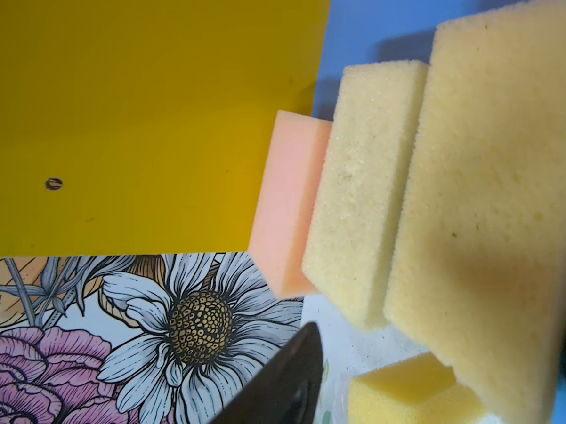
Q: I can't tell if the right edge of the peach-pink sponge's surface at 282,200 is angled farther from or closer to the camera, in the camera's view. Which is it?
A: closer to the camera
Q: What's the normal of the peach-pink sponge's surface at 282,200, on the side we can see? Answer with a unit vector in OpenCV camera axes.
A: x=-0.92, y=-0.07, z=-0.38
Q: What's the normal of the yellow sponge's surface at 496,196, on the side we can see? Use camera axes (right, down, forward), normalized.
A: x=-0.95, y=-0.07, z=-0.31
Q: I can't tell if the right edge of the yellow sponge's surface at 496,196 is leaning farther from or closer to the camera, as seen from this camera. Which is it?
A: closer to the camera
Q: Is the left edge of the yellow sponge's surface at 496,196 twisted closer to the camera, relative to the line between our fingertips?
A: no
